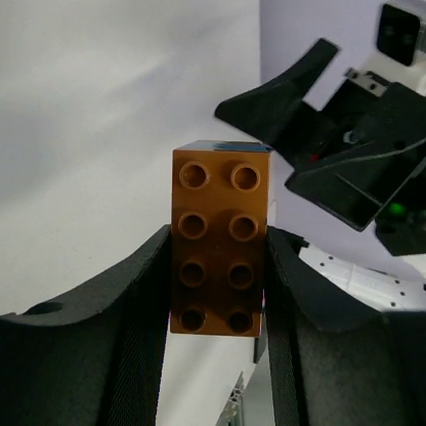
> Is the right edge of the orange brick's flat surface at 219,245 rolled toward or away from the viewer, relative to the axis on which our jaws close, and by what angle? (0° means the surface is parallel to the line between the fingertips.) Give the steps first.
Normal (right, down, forward): (-0.05, 0.19, -0.98)
Line between the fingertips: (1.00, 0.01, -0.06)
Result: 0°
